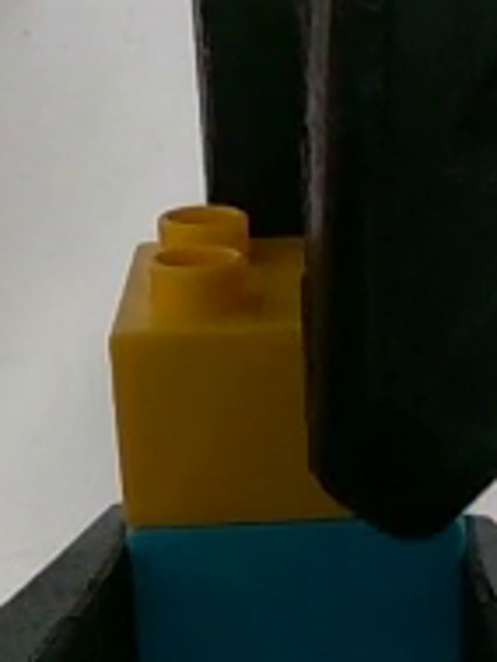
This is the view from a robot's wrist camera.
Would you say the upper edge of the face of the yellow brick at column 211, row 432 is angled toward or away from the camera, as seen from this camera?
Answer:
toward
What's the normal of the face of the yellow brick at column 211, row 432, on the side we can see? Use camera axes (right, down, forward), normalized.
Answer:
(0.01, 0.33, -0.94)
